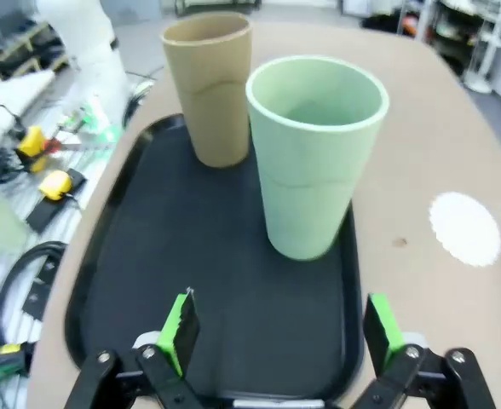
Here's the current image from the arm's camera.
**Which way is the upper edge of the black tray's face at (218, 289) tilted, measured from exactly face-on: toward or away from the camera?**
away from the camera

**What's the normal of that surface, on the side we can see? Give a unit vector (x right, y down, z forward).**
x=-0.06, y=-0.61, z=-0.79

